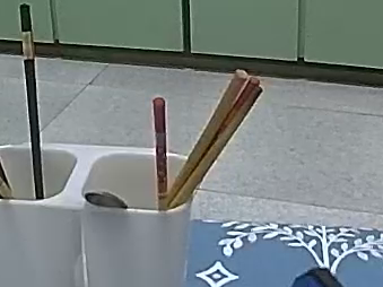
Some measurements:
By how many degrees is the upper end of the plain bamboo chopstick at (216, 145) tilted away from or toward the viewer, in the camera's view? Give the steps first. Ends: upper (259, 80); lower (172, 208)
Axis, lower to upper (right, down, forward): (0.43, -0.65, -0.63)
Result: Toward by 38 degrees
